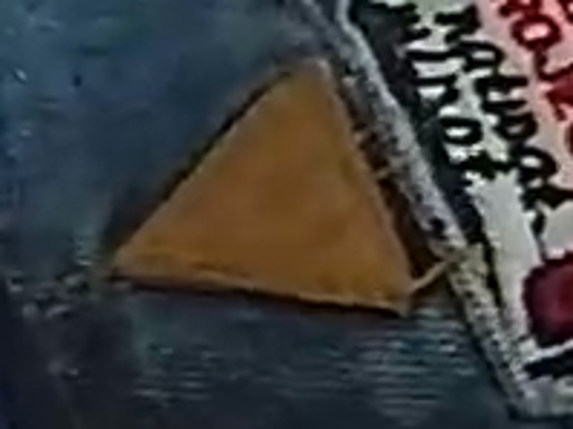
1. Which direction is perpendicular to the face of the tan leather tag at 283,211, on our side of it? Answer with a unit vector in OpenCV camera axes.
(0.32, -0.36, -0.88)
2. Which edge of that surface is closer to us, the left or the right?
The left edge.
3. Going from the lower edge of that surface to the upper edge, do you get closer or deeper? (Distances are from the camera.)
Deeper.
